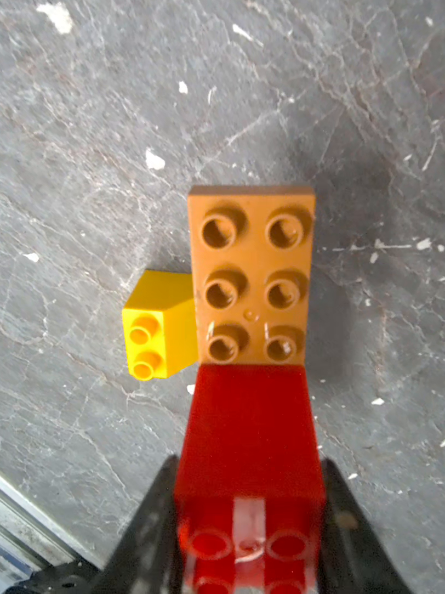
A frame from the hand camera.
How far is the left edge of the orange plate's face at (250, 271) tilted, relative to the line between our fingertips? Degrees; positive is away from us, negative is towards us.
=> 0
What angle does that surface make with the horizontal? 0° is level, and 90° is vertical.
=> 5°
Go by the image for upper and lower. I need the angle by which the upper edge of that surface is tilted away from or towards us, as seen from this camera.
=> towards us by 24°
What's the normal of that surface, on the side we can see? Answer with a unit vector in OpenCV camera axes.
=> (-0.09, 0.46, -0.88)
